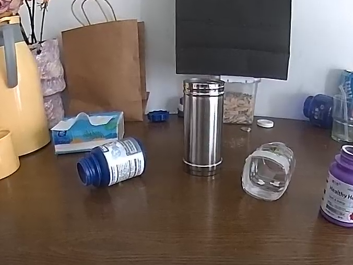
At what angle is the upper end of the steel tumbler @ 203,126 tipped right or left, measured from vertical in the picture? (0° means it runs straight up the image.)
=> 2° right.
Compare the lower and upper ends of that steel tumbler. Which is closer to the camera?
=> Upper.
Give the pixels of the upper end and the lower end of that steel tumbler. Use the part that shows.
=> 204,78 and 201,173
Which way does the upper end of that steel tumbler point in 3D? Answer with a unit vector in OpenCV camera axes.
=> (0.00, -0.96, -0.27)
